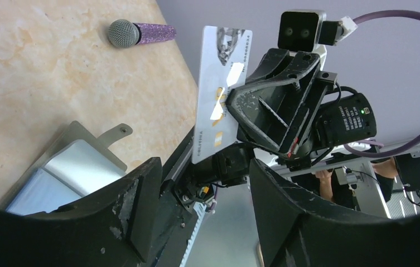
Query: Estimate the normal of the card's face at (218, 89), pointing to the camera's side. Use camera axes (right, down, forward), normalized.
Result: x=0.78, y=0.31, z=-0.55
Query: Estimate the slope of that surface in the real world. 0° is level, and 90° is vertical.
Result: 36 deg
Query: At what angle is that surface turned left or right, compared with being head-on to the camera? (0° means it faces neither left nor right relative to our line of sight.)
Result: right by 54 deg
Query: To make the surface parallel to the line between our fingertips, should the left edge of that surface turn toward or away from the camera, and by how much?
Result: turn it away from the camera by 50 deg
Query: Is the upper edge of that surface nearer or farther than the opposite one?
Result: nearer
